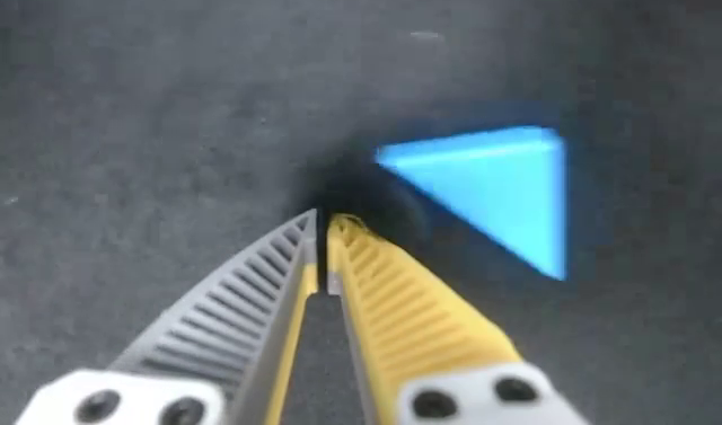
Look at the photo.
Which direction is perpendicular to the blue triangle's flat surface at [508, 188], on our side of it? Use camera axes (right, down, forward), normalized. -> [-0.05, 0.54, -0.84]
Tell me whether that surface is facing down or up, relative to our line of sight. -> down
